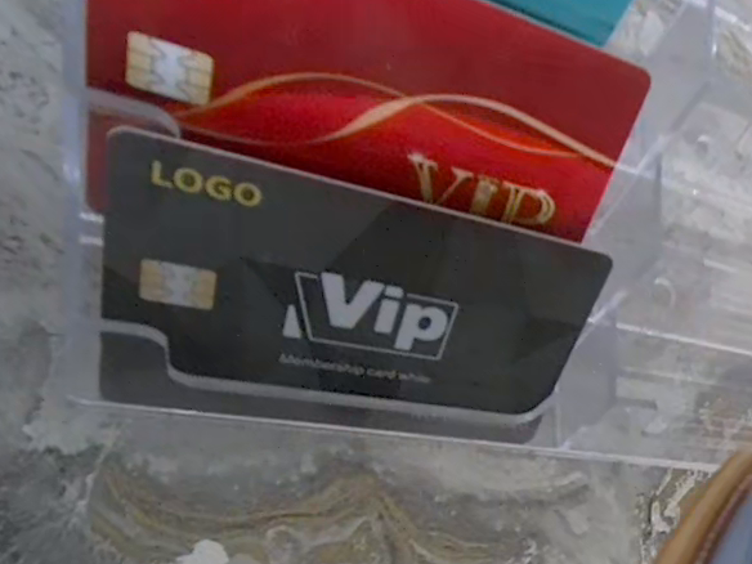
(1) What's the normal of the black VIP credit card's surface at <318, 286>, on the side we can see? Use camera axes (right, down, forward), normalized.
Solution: (0.10, 0.63, -0.77)
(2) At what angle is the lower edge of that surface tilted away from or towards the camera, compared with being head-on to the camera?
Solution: 40° away from the camera
